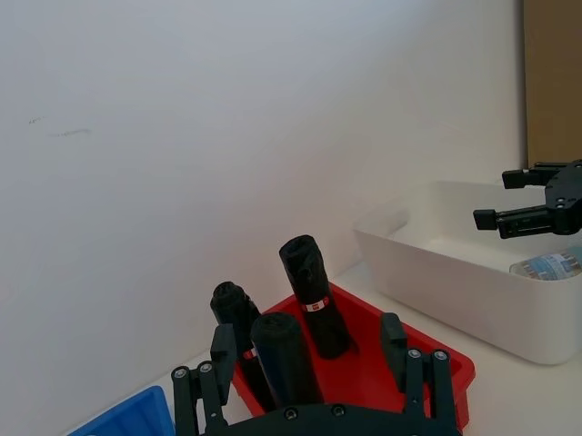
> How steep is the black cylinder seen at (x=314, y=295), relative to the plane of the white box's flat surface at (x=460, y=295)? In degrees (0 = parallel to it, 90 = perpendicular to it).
1 degree
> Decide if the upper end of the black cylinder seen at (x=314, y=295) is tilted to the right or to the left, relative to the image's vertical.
Left
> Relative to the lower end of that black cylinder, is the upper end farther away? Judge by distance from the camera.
No
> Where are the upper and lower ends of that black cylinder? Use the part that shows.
(x=293, y=238) and (x=337, y=356)
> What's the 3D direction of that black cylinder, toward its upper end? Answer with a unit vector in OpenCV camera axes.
[-0.32, -0.87, -0.38]
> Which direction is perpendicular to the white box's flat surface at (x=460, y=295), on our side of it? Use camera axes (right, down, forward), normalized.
[-0.79, 0.48, -0.39]
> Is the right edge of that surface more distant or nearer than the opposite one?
Nearer
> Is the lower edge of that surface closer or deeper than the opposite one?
Deeper
